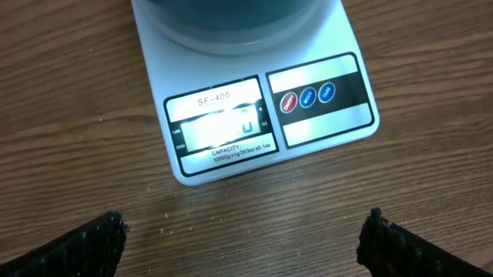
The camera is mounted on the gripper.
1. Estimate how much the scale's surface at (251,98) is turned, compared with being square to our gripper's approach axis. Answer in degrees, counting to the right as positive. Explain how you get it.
Normal (right, down, forward): (0.06, -0.07, -1.00)
Fingers: (0.01, -0.44, 0.90)
Result: 4
